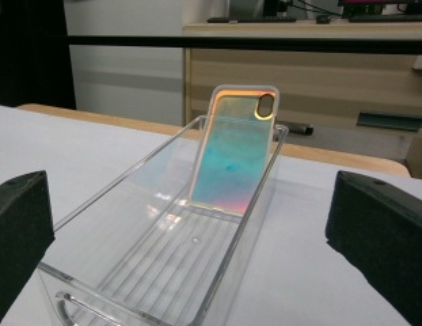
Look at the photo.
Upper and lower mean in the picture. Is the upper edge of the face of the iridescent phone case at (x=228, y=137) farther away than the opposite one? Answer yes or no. Yes
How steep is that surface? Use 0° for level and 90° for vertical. 46°
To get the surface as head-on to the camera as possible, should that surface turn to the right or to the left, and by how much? Turn it 7° right
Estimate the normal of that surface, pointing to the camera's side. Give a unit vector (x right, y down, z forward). x=-0.17, y=-0.33, z=-0.93
